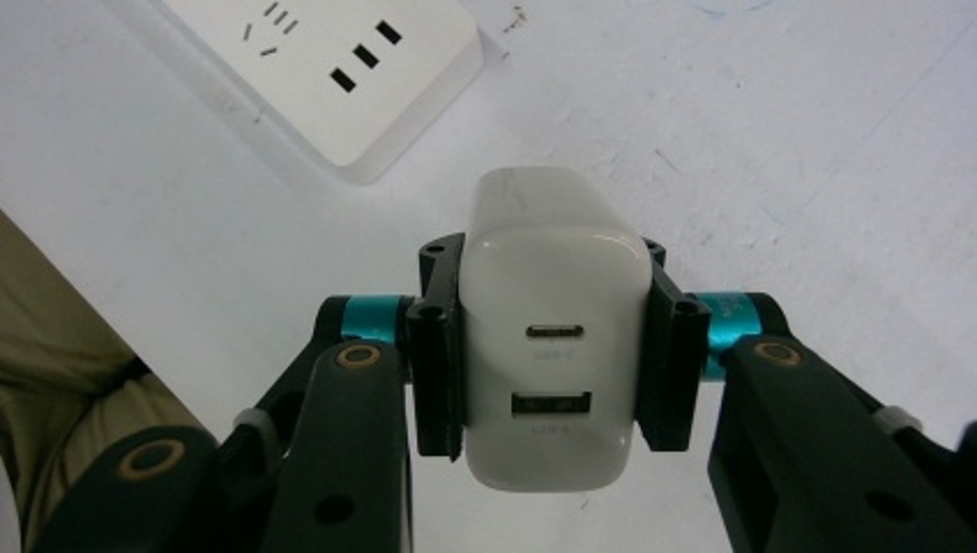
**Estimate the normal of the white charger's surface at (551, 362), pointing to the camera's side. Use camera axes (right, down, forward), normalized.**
x=0.02, y=0.28, z=-0.96

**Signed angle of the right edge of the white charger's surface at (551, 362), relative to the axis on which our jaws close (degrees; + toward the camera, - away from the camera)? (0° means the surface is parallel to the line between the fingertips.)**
-1

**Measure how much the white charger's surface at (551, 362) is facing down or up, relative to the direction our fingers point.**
1° up

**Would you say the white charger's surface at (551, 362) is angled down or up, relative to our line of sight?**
Down

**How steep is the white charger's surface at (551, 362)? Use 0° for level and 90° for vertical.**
21°

